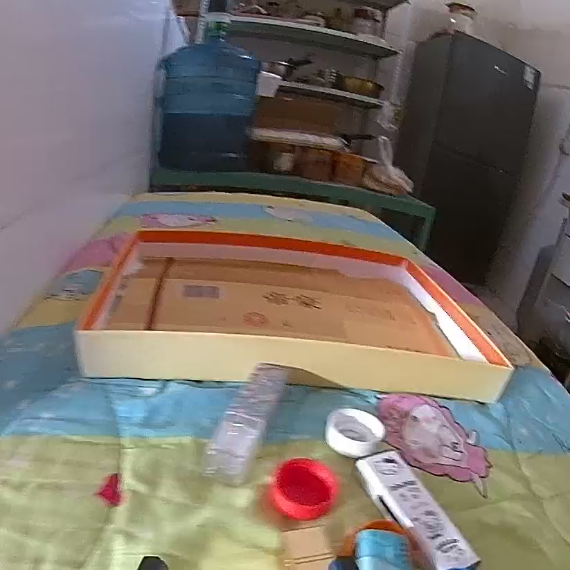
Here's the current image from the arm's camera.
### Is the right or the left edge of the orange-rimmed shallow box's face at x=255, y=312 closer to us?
the left edge

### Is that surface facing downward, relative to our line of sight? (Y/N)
N

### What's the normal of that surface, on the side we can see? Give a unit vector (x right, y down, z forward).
(0.15, -0.93, -0.34)

